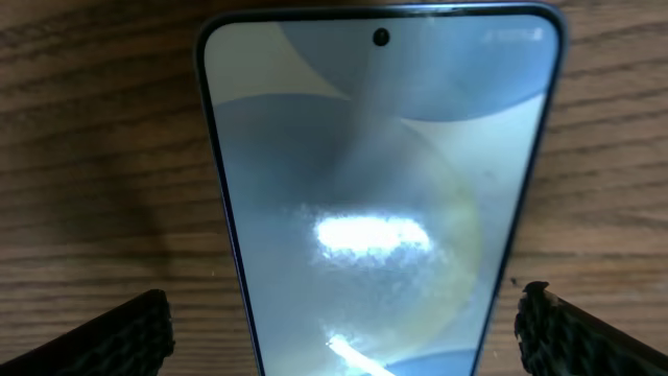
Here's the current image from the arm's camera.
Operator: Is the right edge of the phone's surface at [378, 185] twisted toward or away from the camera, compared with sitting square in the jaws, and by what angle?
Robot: Away by 1°
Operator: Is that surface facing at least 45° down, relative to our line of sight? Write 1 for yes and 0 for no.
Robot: 0
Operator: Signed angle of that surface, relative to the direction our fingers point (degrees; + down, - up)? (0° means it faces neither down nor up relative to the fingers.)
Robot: 3
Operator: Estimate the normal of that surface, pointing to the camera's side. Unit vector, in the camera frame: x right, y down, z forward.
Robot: (0.02, 0.48, -0.88)
